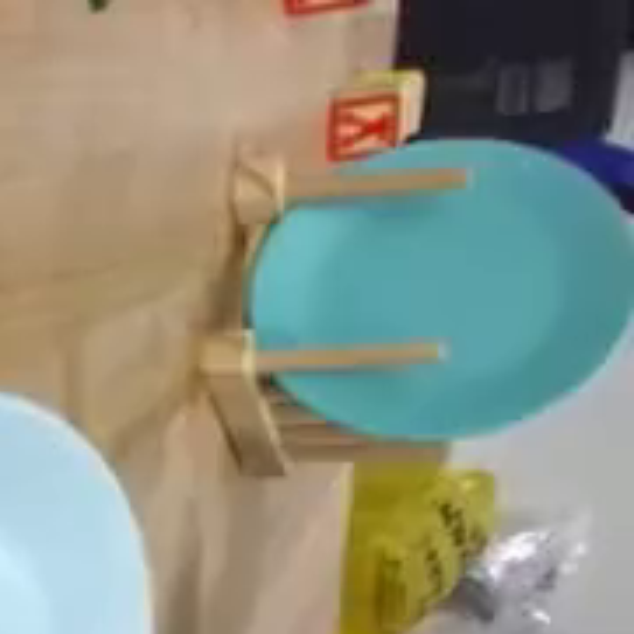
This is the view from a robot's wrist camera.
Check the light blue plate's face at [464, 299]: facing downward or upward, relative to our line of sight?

Up

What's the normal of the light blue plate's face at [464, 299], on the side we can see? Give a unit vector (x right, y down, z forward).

[-0.03, -0.40, -0.92]

